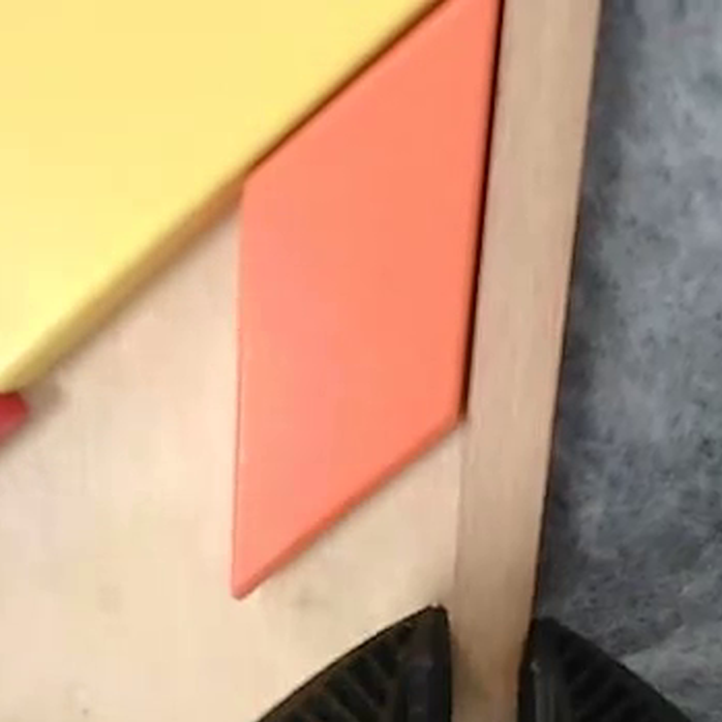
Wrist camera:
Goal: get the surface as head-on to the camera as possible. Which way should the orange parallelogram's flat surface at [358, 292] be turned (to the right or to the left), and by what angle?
turn it to the right by 10°
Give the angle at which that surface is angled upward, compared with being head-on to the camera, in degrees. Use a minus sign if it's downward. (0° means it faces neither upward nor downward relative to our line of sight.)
-3
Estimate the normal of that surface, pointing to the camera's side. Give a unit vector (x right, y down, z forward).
(-0.17, 0.12, -0.98)
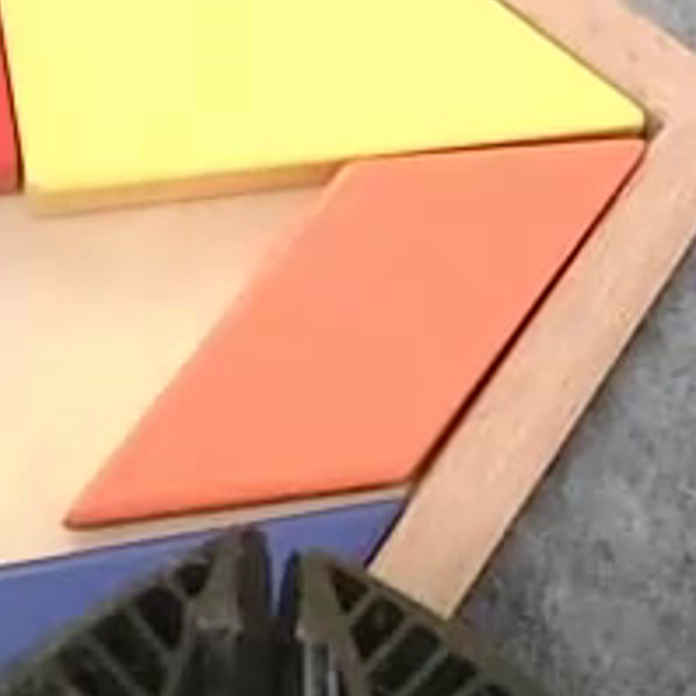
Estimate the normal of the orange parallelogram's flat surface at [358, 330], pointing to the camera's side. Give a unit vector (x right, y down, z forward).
(0.18, -0.21, -0.96)
